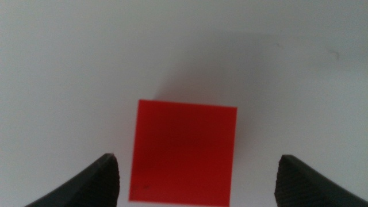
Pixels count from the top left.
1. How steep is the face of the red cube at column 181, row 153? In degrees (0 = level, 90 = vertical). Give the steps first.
Normal (right, down, forward): x=0.04, y=-0.08, z=-1.00
Up: x=0.02, y=-0.04, z=-1.00
Result: 3°
